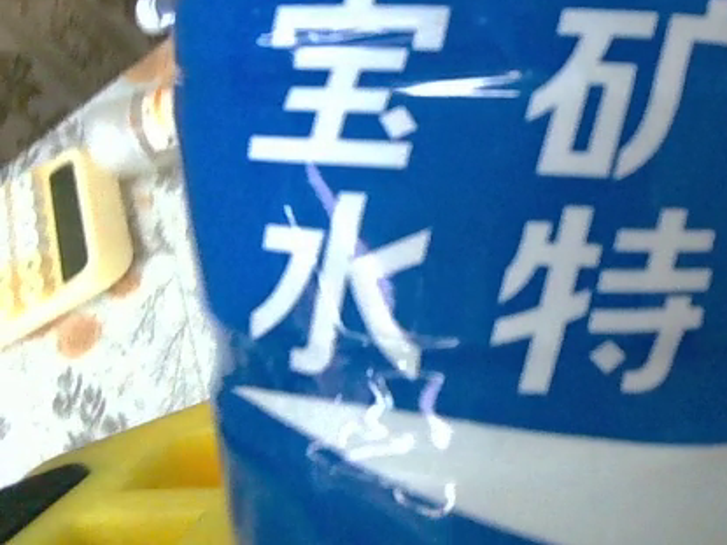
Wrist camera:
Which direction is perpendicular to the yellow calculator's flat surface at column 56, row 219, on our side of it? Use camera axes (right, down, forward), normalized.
x=-0.33, y=-0.41, z=-0.85
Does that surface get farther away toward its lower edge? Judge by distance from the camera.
no
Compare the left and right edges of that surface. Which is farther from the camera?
left
